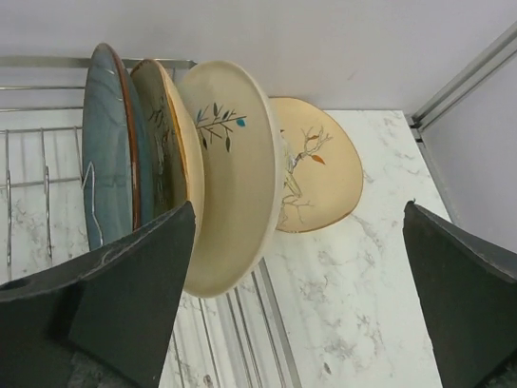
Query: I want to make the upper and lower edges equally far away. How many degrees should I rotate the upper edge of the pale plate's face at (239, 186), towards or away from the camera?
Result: turn it 9 degrees towards the camera
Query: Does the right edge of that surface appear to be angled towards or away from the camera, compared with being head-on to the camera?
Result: towards the camera
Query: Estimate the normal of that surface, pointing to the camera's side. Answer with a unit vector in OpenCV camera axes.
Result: x=-0.70, y=-0.09, z=-0.71
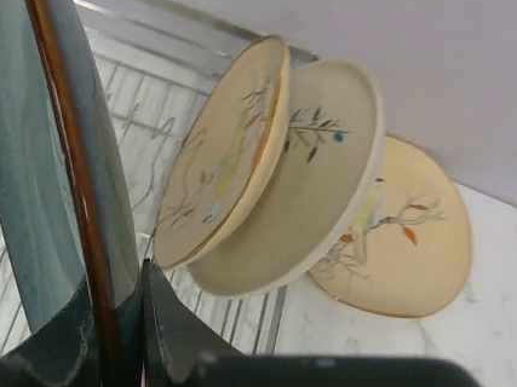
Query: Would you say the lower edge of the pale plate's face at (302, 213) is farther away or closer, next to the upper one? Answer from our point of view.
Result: closer
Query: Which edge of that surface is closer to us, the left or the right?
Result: the right edge
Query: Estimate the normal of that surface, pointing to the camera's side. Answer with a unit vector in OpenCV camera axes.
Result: x=-0.64, y=-0.49, z=-0.59
